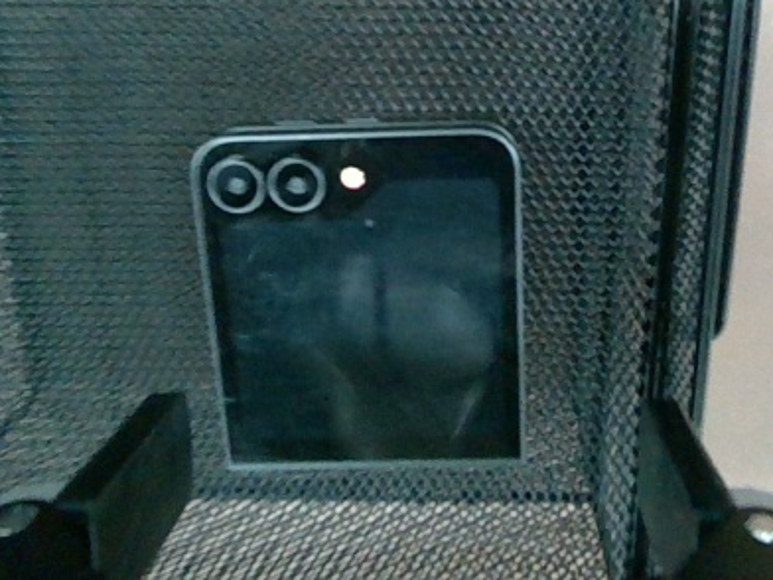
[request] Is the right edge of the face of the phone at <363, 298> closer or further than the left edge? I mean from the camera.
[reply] Closer.
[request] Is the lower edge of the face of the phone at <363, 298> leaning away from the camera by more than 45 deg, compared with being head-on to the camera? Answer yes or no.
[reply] No.
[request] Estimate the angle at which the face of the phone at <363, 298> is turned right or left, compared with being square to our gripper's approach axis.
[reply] Left by 1 deg.
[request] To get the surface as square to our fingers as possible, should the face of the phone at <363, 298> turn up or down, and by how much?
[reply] Turn it up by 5 deg.
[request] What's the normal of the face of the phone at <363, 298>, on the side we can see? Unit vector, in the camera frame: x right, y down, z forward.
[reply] (-0.11, 0.39, -0.91)
